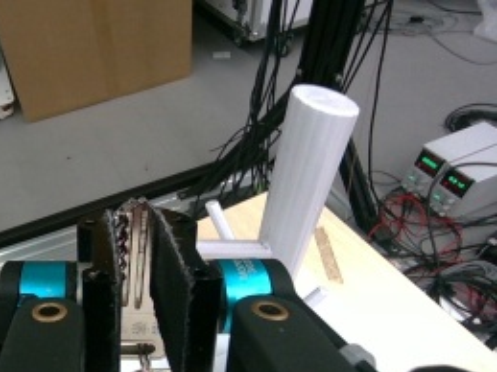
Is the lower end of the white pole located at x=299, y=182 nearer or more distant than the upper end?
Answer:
more distant
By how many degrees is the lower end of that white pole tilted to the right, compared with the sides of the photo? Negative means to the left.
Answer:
-16
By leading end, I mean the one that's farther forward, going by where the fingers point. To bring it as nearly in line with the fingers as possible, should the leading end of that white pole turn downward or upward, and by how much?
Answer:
turn it upward by 56°
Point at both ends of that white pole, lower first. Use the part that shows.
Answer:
x=274, y=270 and x=327, y=86
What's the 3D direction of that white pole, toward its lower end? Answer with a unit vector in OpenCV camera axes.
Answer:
x=-0.09, y=0.68, z=0.72
